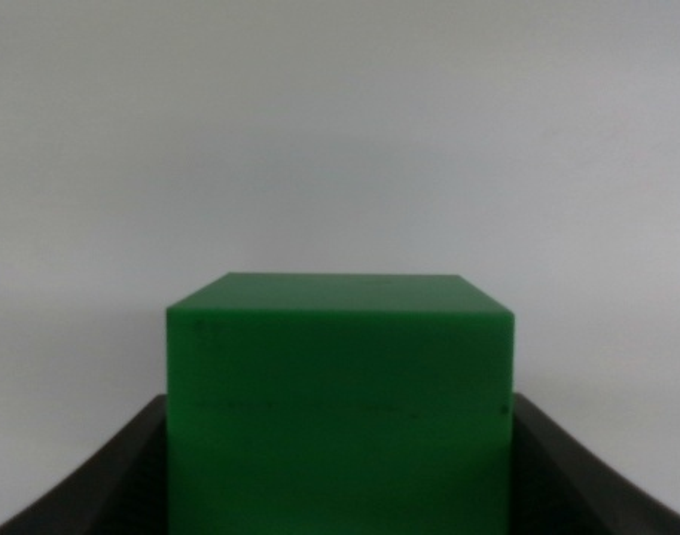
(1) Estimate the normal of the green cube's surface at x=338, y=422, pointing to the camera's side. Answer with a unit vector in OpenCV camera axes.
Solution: x=0.04, y=0.13, z=-0.99
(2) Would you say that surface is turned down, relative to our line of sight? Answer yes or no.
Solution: Yes.
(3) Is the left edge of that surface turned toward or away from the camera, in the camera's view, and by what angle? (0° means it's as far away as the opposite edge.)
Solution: Toward the camera by 2 degrees.
